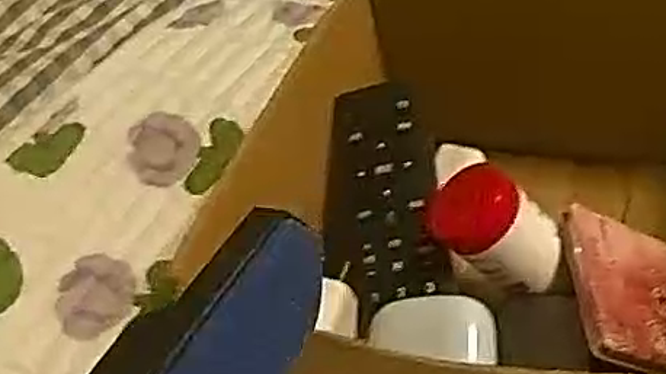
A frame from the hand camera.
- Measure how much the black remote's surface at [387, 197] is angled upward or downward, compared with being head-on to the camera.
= up by 16 degrees
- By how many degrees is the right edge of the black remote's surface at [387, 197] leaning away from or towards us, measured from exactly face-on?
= towards by 26 degrees
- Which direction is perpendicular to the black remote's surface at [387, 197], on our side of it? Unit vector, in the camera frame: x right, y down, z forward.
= [-0.48, -0.26, -0.84]
